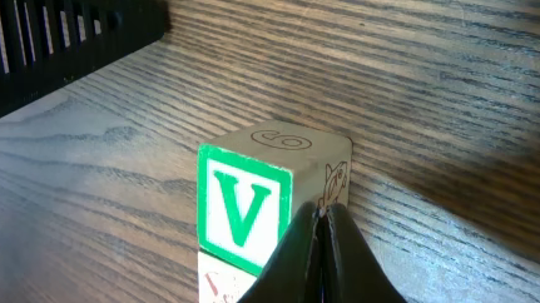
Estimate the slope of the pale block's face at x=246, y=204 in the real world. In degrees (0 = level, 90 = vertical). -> 2 degrees.
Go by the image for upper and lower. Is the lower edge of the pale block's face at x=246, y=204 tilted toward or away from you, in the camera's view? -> Away from me.
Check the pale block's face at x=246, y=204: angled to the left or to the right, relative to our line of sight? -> To the left.
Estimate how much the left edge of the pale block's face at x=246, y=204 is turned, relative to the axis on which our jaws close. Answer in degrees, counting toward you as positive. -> -28
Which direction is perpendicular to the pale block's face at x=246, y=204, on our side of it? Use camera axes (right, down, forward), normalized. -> [-0.58, 0.25, -0.77]
